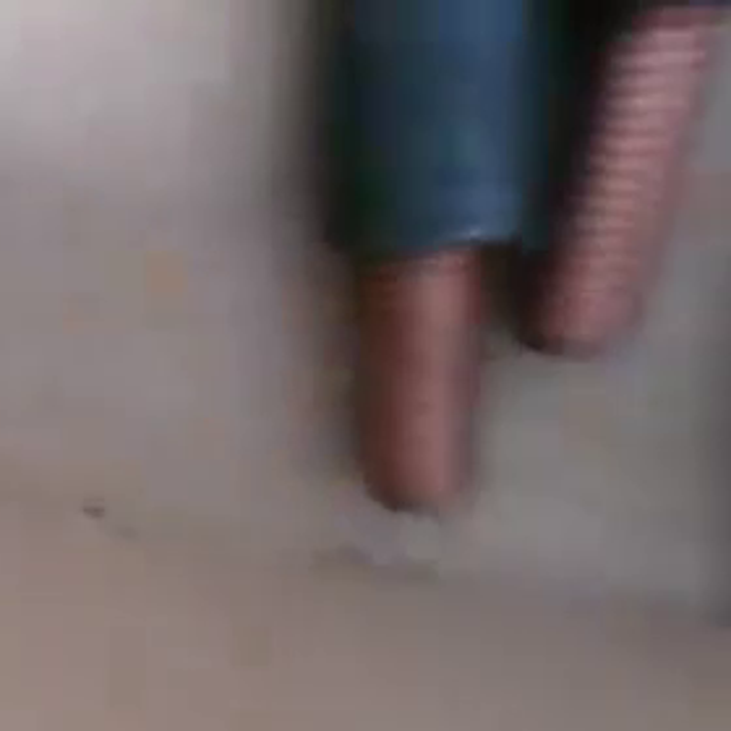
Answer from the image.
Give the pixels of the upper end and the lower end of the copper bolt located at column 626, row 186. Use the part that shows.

column 676, row 2 and column 576, row 355

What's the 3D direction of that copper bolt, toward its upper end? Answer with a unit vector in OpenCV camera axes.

(0.17, -0.95, -0.26)

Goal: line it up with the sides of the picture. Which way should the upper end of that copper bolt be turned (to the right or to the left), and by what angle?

Turn it to the left by 16 degrees

